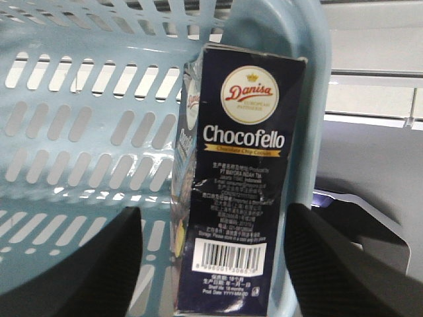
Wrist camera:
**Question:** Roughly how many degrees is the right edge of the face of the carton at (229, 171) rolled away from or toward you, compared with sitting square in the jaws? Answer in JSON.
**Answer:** {"direction": "away", "degrees": 5}

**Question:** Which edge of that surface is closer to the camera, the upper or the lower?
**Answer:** upper

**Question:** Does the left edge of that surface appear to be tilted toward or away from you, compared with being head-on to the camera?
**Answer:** toward

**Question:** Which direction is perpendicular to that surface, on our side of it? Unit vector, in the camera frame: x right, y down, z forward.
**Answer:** [0.09, 0.16, -0.98]

